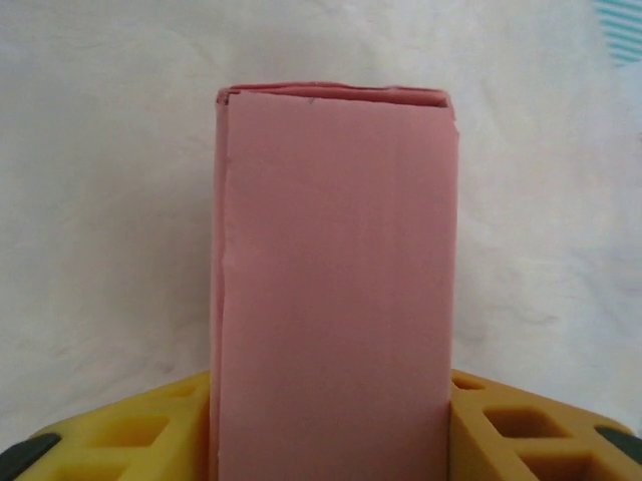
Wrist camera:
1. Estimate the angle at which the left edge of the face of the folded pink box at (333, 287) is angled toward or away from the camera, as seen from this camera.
10 degrees toward
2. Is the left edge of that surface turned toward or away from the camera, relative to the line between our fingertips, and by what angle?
8 degrees toward
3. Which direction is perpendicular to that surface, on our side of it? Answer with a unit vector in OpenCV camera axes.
[0.13, 0.02, -0.99]
